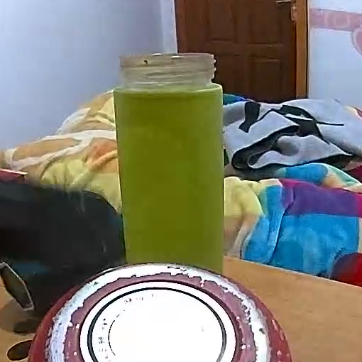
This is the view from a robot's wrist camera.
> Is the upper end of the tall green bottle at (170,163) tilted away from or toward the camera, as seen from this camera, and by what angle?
toward by 16°
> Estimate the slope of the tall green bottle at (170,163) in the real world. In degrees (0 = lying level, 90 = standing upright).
88°
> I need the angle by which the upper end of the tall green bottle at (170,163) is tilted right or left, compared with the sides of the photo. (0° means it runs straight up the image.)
left by 2°
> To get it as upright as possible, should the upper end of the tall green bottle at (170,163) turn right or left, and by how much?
turn it left by 1°
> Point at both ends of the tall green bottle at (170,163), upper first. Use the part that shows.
(166,53) and (174,274)
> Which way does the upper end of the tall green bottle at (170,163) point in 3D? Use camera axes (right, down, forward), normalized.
(-0.02, -0.96, -0.29)
